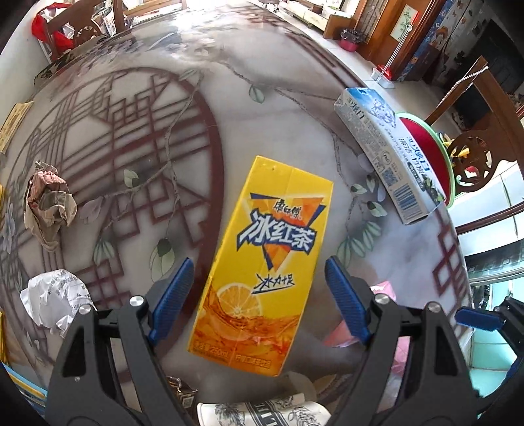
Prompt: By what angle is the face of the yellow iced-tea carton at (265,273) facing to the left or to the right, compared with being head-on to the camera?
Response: 7 degrees to the right

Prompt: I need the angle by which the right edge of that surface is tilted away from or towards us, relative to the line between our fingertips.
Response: 5 degrees away from us

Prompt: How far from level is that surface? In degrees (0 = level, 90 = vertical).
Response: 1 degree

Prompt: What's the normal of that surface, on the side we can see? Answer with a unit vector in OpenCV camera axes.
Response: x=0.10, y=-0.30, z=-0.95

